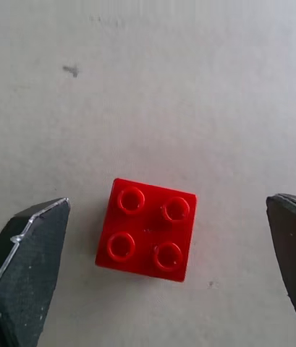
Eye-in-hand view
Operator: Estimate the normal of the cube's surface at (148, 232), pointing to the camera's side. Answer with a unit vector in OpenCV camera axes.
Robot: (0.08, -0.20, -0.98)
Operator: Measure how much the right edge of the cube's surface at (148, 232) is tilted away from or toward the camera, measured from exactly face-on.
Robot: 5° away from the camera
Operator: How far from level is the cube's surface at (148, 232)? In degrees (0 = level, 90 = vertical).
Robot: 4°
